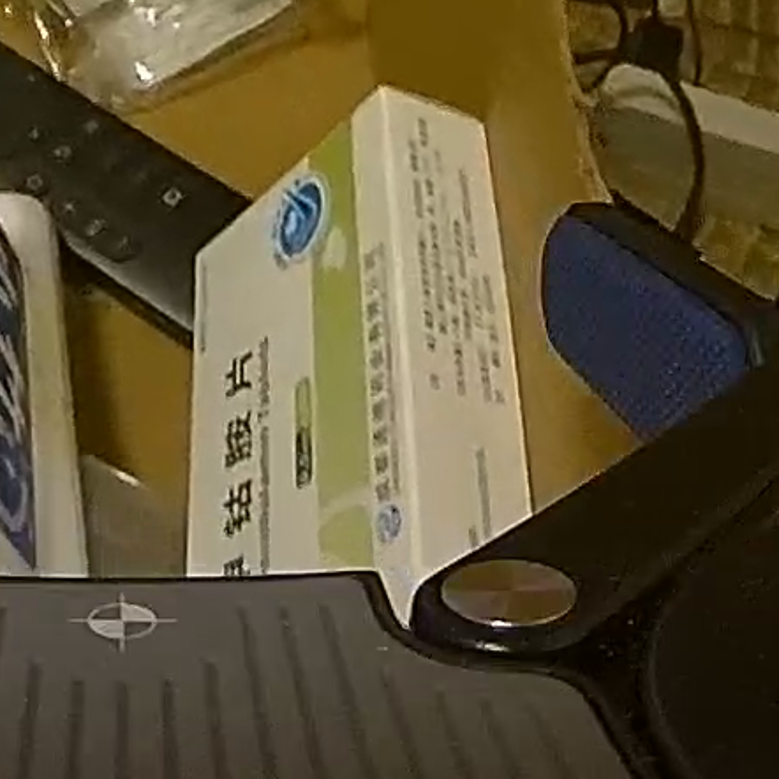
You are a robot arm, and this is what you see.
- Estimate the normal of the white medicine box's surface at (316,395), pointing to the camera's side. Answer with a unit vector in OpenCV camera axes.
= [-0.80, -0.21, -0.56]
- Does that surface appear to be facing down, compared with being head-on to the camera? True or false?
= false
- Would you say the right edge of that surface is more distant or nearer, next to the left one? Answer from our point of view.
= nearer
